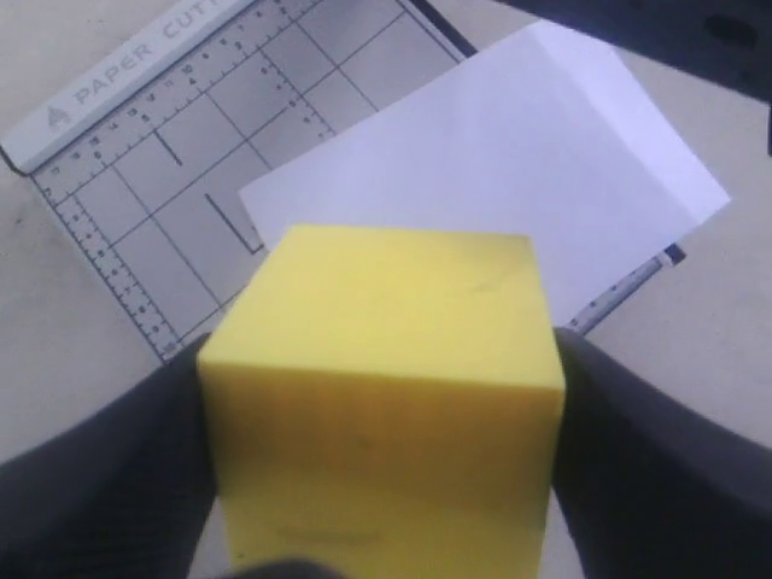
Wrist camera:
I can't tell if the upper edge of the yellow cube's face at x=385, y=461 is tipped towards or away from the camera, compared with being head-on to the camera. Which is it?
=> Towards.
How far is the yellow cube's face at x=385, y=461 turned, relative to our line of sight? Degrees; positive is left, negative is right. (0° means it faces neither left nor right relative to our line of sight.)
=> 7
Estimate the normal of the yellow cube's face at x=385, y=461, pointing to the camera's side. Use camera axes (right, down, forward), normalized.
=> (-0.09, 0.43, -0.90)
